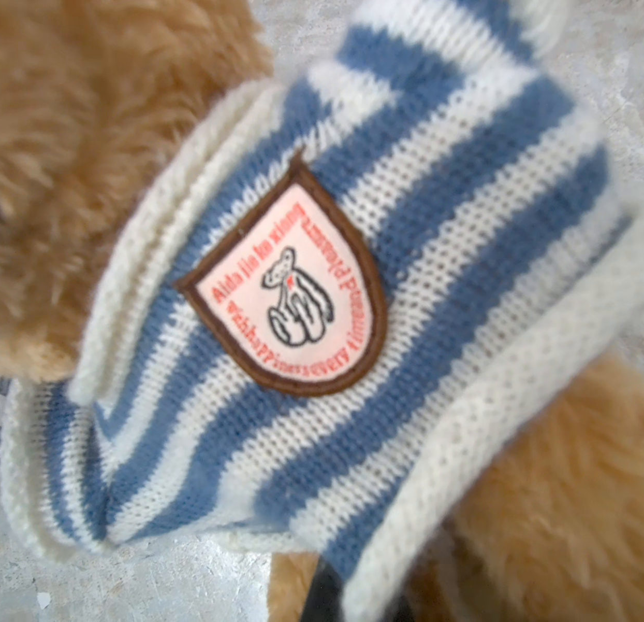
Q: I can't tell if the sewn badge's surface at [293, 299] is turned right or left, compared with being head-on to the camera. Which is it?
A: Left.
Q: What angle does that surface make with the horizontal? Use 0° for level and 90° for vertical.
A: 29 deg.
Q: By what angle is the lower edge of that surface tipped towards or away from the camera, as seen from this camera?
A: Away by 5 deg.
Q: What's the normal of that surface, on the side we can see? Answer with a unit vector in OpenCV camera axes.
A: [-0.28, 0.10, -0.95]
